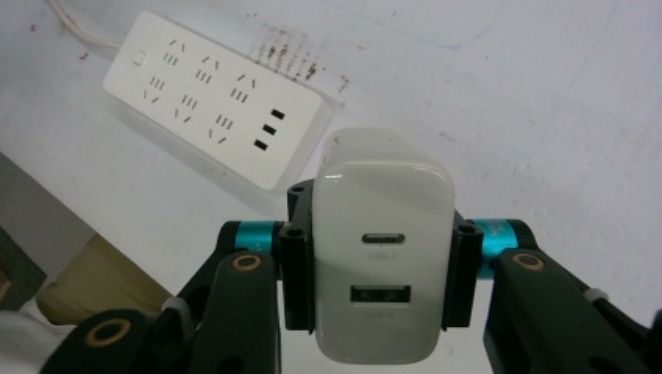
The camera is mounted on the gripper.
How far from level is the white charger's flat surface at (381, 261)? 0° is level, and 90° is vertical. 28 deg
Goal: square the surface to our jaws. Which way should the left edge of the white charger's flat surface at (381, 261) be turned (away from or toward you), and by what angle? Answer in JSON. {"turn": "toward", "degrees": 1}
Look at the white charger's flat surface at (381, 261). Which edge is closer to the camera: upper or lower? Upper
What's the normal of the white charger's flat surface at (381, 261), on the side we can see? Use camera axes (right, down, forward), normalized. x=-0.01, y=0.29, z=-0.96
